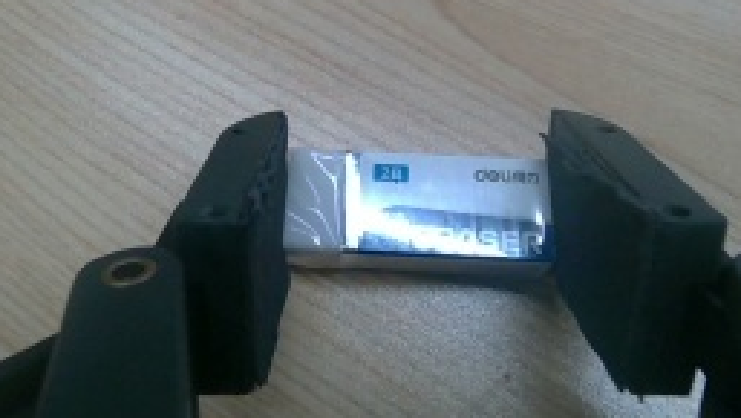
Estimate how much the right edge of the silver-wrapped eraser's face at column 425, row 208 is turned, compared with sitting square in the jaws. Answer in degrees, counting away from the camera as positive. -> -4
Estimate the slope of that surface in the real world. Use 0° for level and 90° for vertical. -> 6°.
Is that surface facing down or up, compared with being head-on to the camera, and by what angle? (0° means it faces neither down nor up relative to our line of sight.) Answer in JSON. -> {"direction": "up", "degrees": 11}
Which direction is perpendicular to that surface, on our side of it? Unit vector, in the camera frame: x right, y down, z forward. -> x=-0.05, y=-0.19, z=-0.98
